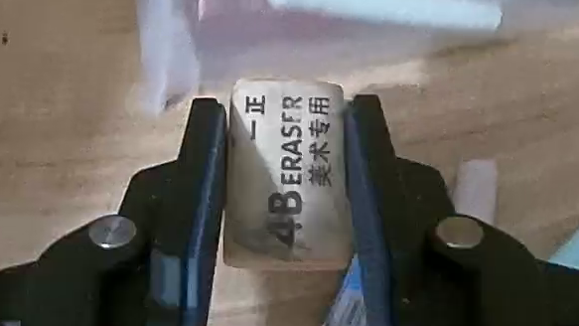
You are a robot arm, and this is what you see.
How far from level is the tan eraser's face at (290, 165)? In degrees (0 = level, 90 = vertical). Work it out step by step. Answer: Normal (right, down, forward): (-0.02, -0.21, -0.98)
Up: (0.16, -0.47, -0.87)
Result: 19°
